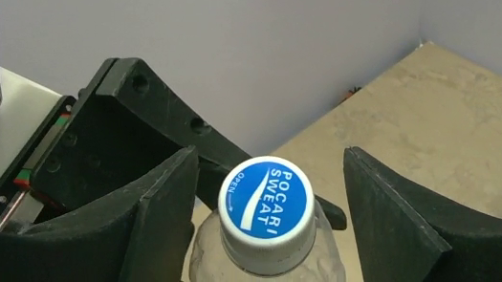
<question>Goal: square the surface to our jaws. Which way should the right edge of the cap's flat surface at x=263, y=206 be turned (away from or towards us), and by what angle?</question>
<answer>turn it 5° away from us</answer>
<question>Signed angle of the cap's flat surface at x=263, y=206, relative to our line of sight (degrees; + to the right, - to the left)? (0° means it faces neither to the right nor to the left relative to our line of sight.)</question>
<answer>-7</answer>
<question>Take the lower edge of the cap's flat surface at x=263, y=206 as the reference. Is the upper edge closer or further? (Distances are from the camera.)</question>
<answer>further</answer>
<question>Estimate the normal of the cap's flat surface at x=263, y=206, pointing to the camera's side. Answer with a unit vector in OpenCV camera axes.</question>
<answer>(-0.14, -0.50, -0.86)</answer>
